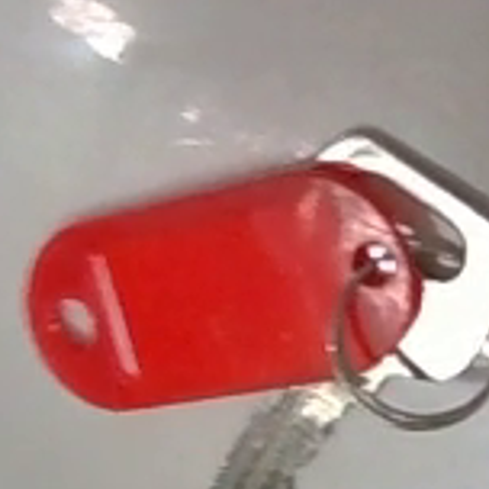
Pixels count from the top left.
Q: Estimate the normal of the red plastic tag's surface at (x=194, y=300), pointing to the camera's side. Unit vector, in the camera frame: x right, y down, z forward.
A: [-0.45, 0.26, -0.85]
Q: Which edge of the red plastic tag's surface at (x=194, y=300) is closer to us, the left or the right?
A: Right
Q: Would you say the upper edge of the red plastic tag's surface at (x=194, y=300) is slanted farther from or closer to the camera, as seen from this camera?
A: Closer
